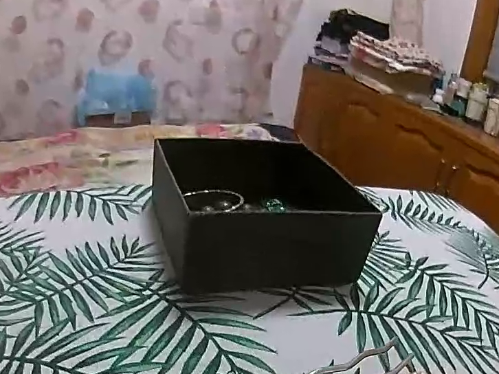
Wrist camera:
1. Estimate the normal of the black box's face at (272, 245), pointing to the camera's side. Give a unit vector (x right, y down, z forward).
[0.31, 0.45, -0.83]
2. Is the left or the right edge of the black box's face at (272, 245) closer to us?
the left edge
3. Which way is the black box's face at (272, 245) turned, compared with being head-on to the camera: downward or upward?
downward
